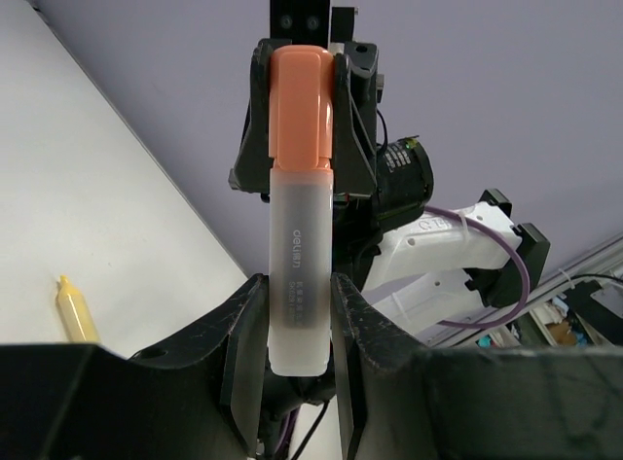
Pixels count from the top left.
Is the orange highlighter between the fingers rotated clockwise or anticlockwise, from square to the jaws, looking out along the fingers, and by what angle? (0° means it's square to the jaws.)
Clockwise by 2 degrees
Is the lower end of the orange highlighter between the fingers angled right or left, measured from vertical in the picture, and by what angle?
Left by 1 degree
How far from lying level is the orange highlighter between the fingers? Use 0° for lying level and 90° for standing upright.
36 degrees
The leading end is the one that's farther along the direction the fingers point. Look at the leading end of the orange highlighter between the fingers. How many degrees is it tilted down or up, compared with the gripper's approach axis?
Up by 46 degrees
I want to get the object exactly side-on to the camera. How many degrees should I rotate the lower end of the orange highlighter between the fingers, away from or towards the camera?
Turn it towards the camera by 4 degrees
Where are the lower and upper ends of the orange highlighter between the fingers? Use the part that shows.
<298, 375> and <303, 45>
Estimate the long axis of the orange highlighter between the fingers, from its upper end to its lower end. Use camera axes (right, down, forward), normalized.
[-0.02, 0.99, 0.10]
